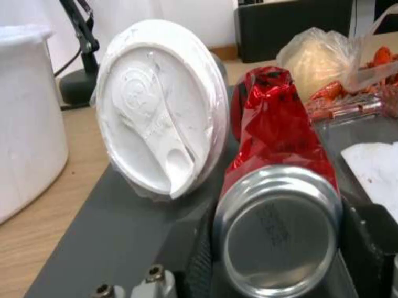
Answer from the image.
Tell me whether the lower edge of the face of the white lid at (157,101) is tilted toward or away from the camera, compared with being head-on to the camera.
Away.

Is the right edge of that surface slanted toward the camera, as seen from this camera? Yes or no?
Yes.

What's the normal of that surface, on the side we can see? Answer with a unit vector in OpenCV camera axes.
x=-0.18, y=0.30, z=-0.94

